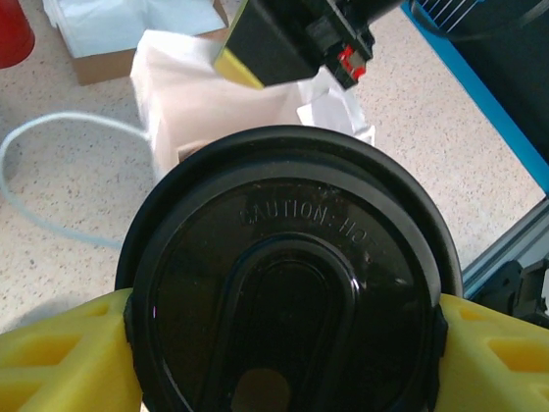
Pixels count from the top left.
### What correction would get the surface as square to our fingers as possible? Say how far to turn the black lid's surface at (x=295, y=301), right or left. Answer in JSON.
{"turn": "none", "degrees": 0}

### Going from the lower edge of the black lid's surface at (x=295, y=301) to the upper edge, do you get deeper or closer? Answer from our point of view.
closer

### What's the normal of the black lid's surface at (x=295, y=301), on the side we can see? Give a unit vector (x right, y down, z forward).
x=-0.03, y=0.07, z=-1.00

